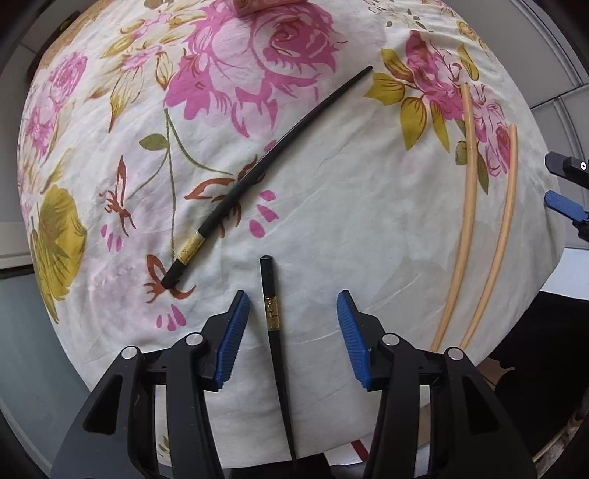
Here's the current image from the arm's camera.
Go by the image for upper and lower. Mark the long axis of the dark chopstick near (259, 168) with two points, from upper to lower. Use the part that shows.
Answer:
(371, 66) and (163, 287)
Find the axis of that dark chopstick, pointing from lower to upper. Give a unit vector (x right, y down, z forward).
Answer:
[0.66, -0.75, 0.01]
